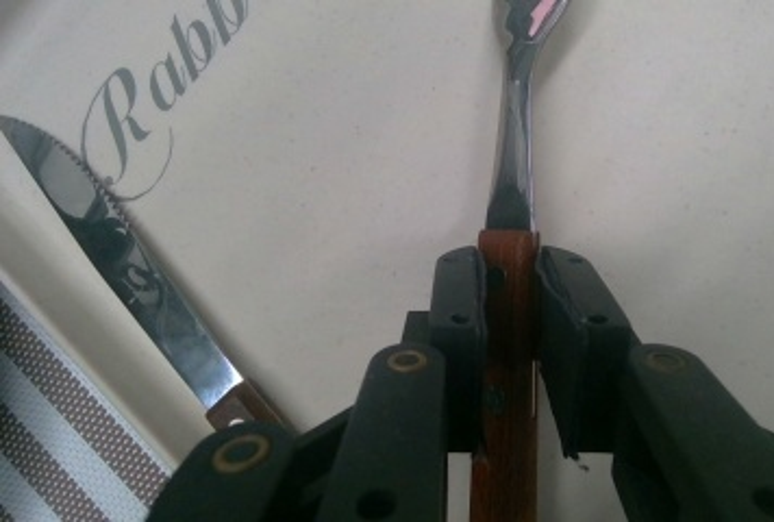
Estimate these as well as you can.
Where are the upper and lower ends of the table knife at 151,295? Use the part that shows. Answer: 9,113 and 264,442
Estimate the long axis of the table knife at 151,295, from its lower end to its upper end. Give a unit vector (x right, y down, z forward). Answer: x=-0.63, y=-0.75, z=0.20
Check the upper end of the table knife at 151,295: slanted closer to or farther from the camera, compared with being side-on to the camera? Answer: Farther
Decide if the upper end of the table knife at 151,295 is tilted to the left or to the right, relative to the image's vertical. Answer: Left
